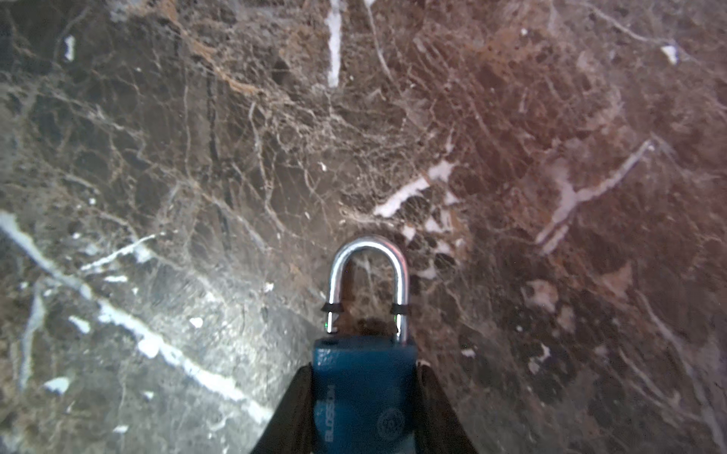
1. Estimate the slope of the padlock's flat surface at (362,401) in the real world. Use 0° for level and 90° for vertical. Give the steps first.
Normal (right, down, forward): x=0.09, y=-0.10, z=-0.99
Up: x=0.06, y=-0.07, z=-1.00
Result: 3°
